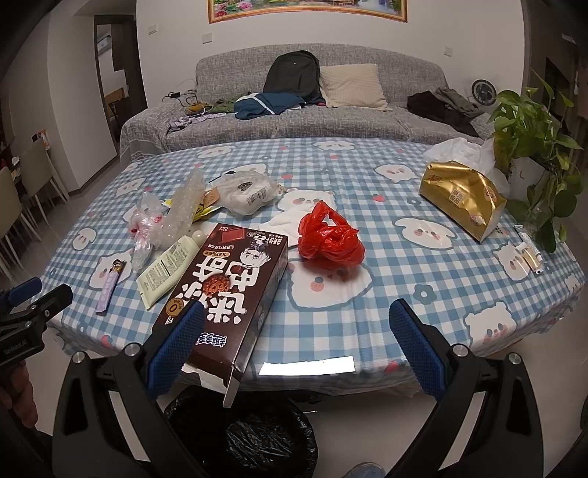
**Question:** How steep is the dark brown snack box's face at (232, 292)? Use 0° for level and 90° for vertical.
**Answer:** 1°

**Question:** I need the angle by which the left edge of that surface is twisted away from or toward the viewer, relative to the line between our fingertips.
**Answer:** away by 1°

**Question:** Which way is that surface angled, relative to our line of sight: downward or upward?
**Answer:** up

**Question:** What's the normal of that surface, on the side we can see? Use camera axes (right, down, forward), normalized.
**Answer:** x=-0.03, y=-0.71, z=-0.71

